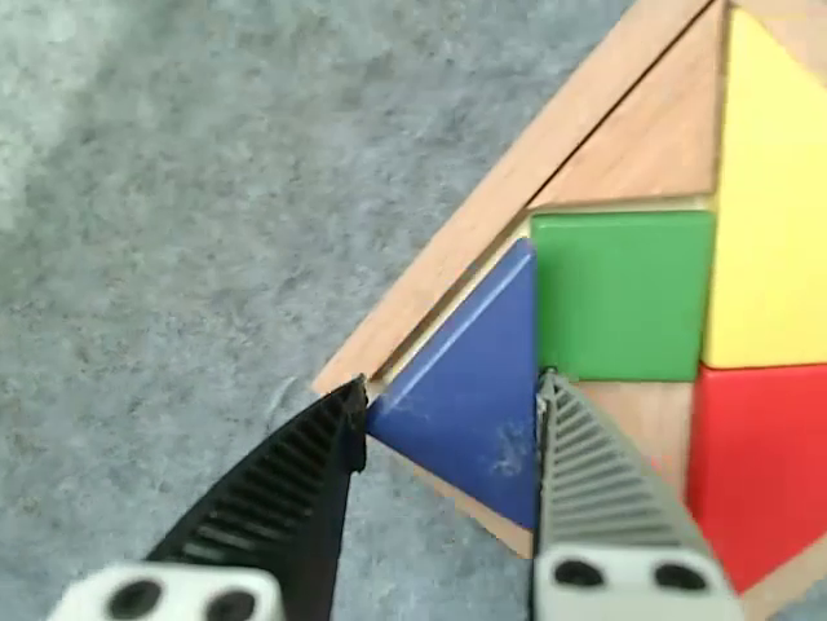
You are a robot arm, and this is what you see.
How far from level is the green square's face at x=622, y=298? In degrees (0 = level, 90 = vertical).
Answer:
1 degree.
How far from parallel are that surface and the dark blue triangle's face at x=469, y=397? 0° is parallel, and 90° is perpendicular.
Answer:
4 degrees.
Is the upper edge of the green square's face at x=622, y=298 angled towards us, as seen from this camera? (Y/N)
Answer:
Y
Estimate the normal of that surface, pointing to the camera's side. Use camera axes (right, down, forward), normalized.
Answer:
[-0.14, 0.28, -0.95]
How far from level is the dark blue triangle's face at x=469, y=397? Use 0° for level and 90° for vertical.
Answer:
4 degrees.
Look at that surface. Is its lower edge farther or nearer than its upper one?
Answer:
Farther.
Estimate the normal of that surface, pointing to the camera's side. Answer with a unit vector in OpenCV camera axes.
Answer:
[-0.15, 0.22, -0.96]
